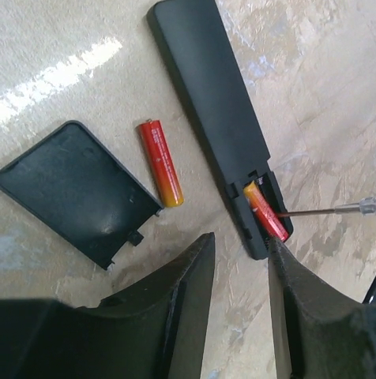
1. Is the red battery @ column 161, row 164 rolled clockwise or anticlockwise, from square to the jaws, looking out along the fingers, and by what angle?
15 degrees anticlockwise.
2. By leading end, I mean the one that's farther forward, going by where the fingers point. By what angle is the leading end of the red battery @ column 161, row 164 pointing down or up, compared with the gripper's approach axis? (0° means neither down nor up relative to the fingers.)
56 degrees up.
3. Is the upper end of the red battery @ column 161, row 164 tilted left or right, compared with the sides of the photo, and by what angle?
16 degrees left.
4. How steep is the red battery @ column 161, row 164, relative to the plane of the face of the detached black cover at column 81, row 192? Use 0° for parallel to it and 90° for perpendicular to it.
0 degrees.
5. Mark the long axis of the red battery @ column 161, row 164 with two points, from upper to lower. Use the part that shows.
column 149, row 120 and column 174, row 207
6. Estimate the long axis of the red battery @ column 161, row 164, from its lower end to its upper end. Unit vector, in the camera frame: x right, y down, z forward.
x=-0.26, y=-0.95, z=-0.19
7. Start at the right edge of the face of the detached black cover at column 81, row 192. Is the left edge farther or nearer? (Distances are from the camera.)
Nearer.
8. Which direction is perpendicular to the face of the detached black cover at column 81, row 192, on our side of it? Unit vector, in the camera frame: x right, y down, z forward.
x=0.47, y=0.05, z=-0.88
